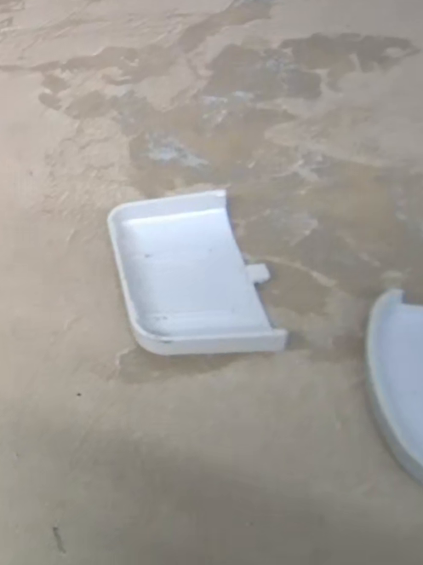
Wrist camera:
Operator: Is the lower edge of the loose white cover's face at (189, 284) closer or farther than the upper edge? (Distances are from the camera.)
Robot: Closer
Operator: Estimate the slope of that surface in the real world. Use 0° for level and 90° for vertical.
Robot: 3°
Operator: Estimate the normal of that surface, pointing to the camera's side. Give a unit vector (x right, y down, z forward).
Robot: x=0.03, y=-0.57, z=-0.82
